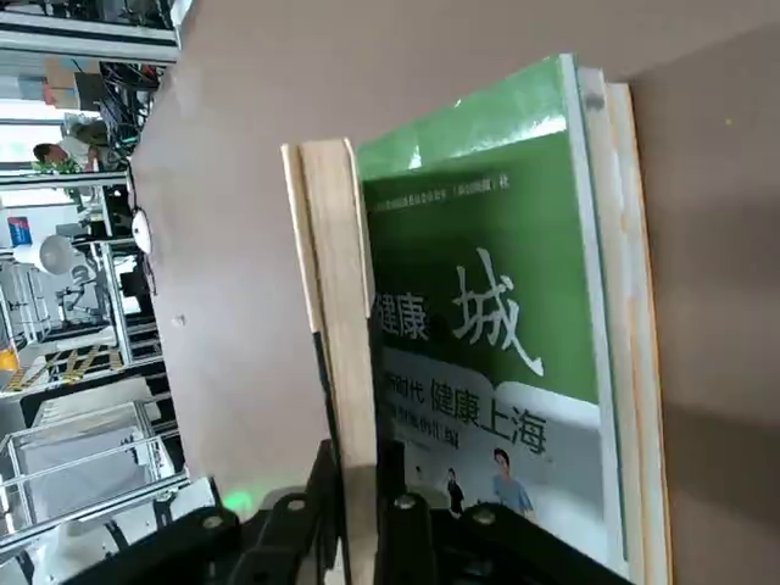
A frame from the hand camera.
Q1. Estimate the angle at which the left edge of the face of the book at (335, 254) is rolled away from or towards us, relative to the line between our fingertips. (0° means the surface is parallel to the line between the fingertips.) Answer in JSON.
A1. {"direction": "towards", "degrees": 11}

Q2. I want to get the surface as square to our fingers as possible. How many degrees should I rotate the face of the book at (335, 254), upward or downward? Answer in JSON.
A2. {"turn": "up", "degrees": 6}

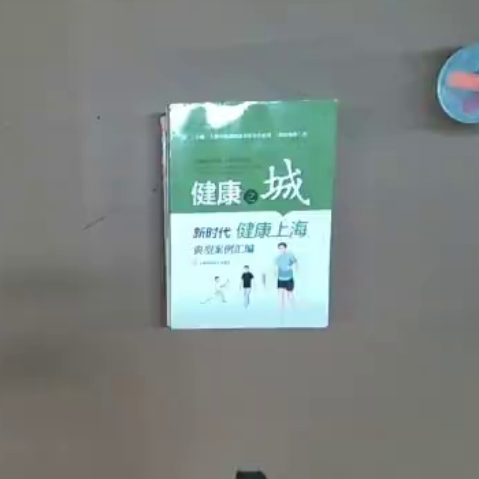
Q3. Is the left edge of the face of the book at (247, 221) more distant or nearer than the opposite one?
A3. Nearer

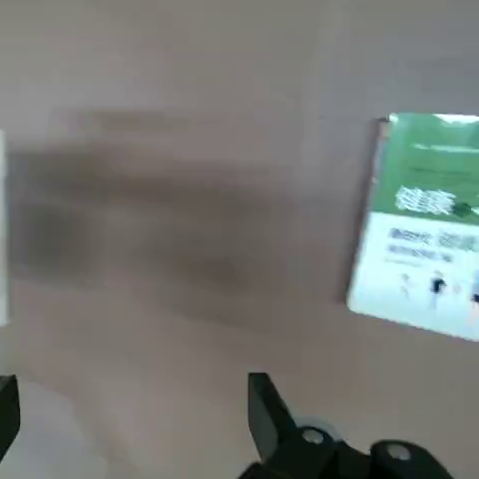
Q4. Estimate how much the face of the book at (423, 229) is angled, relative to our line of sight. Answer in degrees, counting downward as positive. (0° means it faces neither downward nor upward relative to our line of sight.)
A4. 10

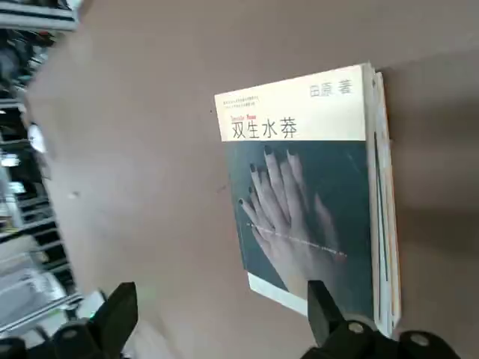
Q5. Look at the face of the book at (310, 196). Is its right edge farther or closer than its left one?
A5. Closer

